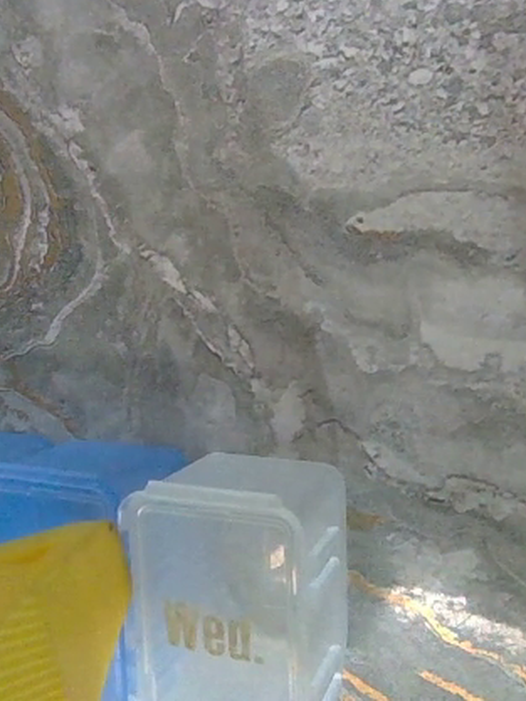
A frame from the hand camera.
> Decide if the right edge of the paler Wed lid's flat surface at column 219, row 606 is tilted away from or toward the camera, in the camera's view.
toward
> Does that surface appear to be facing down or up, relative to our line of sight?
down
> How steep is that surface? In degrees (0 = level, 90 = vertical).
7°
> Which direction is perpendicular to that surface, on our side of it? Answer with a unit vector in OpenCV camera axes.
[-0.31, 0.19, -0.93]
